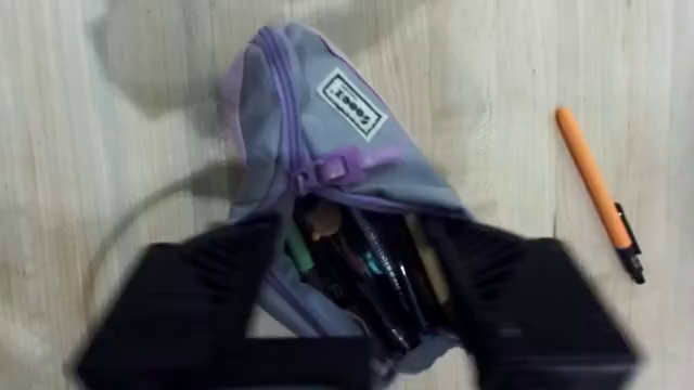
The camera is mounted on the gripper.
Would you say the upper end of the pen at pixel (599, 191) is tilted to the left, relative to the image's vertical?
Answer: Yes.
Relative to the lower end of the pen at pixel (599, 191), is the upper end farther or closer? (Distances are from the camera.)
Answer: Closer.
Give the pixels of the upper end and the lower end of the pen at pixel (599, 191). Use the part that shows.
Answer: (557, 108) and (644, 282)
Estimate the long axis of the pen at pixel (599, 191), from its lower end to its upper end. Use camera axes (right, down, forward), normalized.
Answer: (-0.50, -0.85, -0.13)
